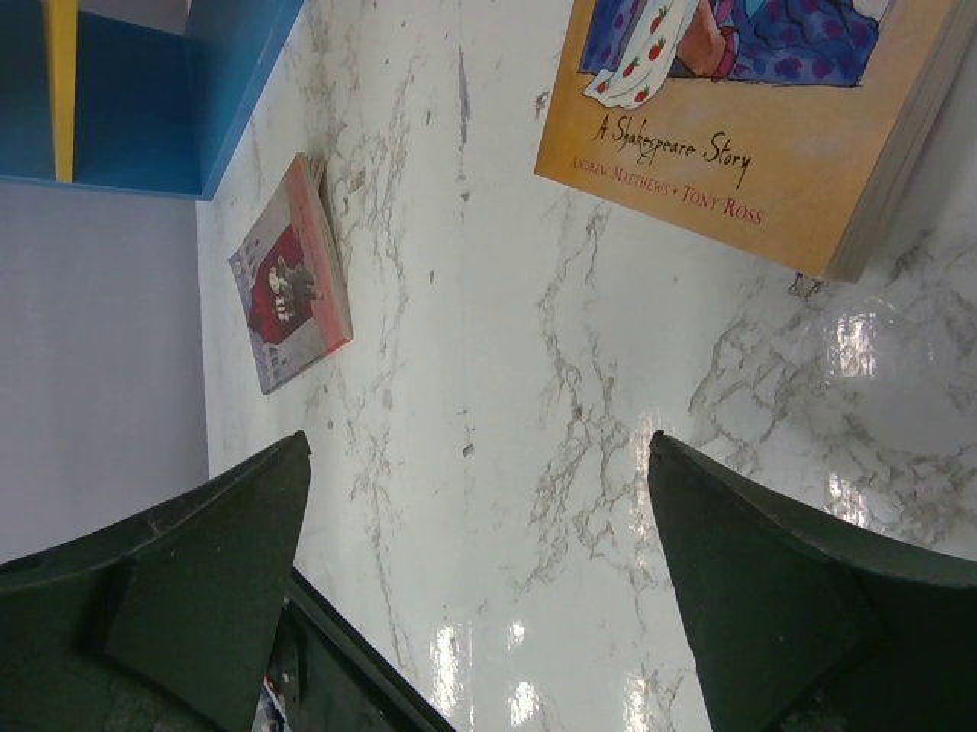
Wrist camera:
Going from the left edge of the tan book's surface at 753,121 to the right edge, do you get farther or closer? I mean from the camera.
Closer

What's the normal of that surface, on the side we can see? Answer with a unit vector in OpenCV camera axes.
[-0.88, -0.05, -0.48]

